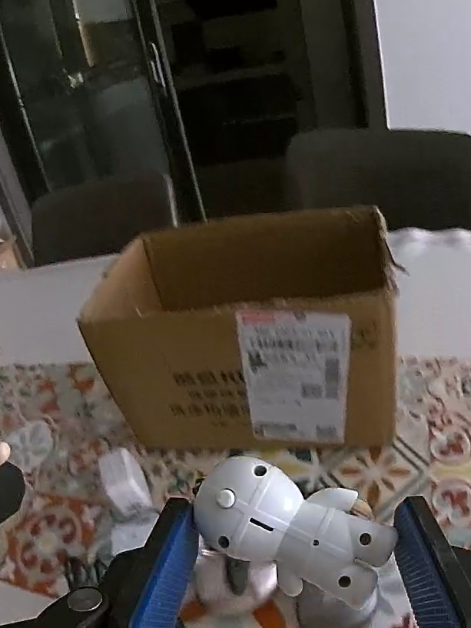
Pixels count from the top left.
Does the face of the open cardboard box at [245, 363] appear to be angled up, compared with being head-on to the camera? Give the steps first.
Normal (right, down, forward): (-0.22, 0.58, -0.78)
Result: Nope.

